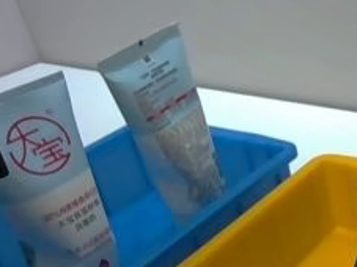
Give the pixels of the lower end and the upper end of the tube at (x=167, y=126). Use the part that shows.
(x=200, y=216) and (x=133, y=31)
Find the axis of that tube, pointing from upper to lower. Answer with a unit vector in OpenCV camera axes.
x=0.23, y=0.75, z=0.62
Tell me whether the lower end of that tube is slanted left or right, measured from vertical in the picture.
Right
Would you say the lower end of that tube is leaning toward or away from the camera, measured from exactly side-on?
Away
